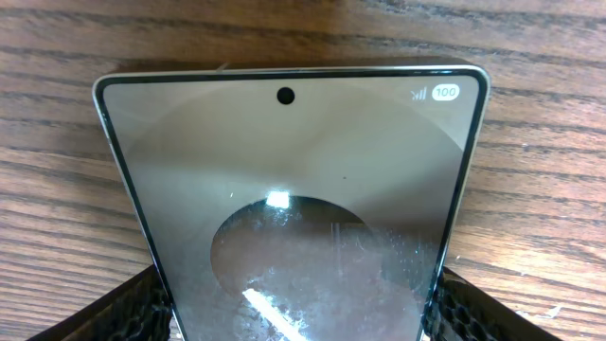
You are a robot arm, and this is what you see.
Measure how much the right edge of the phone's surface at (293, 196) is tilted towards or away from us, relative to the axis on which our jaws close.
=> towards us by 1 degree
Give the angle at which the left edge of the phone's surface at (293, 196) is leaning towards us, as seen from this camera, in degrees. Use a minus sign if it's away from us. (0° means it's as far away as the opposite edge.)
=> -3
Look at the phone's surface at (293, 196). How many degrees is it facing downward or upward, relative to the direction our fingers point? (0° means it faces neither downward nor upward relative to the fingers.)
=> downward by 1 degree
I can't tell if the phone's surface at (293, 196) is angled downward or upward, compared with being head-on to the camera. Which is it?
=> downward
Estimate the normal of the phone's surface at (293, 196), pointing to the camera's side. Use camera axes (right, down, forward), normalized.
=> (-0.02, 0.46, -0.89)
